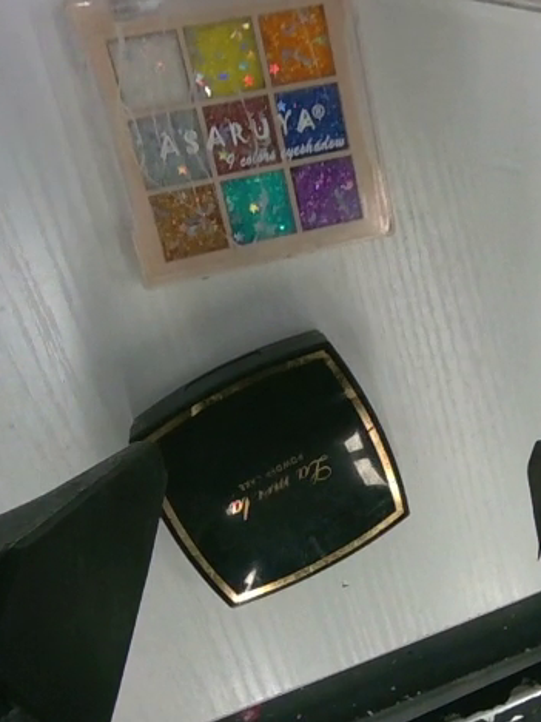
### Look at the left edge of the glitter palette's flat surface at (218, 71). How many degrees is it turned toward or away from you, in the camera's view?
Toward by 1 deg

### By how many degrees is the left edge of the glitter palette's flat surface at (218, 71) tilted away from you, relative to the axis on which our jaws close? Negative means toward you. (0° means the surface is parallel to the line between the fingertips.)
-12

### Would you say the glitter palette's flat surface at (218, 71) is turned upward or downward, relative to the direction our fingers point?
Up

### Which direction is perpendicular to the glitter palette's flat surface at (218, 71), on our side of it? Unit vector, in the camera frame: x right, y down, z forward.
[0.09, 0.22, -0.97]

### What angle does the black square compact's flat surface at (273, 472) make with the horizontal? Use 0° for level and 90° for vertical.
1 deg

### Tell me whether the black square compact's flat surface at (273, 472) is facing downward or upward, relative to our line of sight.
Down

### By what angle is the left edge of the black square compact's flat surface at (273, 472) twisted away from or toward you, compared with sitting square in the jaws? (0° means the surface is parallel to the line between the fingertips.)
Toward by 12 deg

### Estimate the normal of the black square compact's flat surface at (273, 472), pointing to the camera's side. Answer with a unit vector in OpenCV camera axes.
[0.10, 0.22, -0.97]

